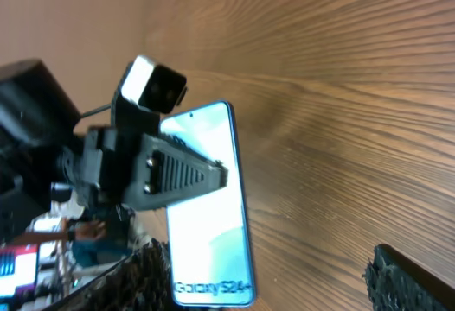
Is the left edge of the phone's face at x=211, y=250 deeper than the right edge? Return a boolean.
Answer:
true
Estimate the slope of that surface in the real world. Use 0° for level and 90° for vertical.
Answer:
22 deg
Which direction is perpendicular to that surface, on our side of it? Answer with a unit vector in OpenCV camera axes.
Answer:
[-0.59, -0.09, -0.80]
